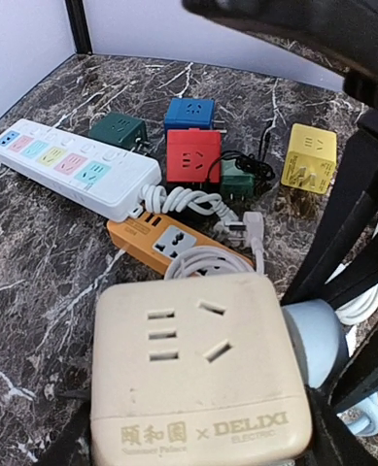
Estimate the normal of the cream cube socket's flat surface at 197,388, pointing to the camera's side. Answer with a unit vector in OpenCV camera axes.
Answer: (-0.03, -0.70, -0.71)
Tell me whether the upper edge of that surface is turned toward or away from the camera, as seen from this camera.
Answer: Away
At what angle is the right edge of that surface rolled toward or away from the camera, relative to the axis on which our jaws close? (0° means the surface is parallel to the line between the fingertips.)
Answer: 1 deg away
